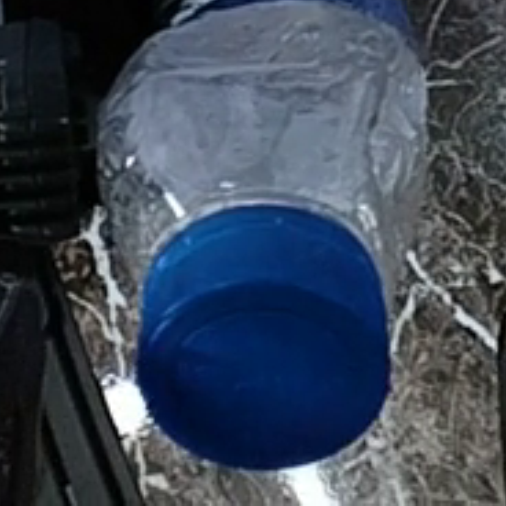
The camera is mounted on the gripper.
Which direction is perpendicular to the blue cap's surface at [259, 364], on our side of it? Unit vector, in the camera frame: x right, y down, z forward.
(-0.06, 0.33, -0.94)
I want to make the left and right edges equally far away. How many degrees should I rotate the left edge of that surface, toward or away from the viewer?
Turn it toward the viewer by 3°.
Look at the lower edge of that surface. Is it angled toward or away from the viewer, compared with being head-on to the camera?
Away.
